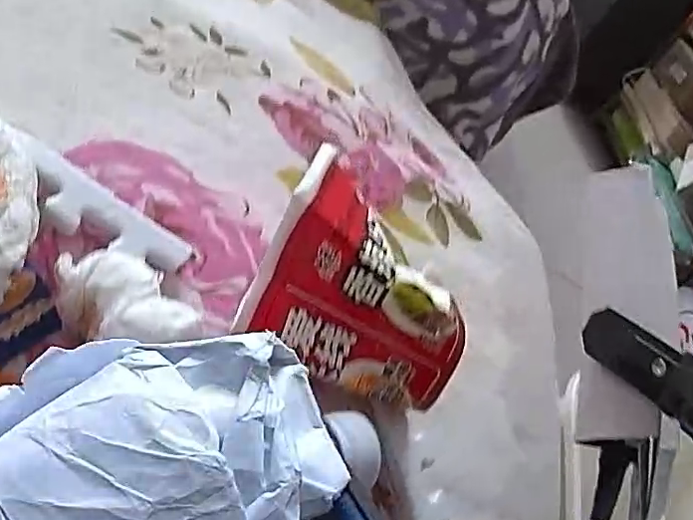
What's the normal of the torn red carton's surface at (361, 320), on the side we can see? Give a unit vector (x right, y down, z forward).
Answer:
x=-0.15, y=0.32, z=-0.93
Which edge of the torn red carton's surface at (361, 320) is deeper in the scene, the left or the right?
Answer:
the left edge
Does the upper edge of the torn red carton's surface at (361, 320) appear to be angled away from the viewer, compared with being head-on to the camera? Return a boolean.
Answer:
false
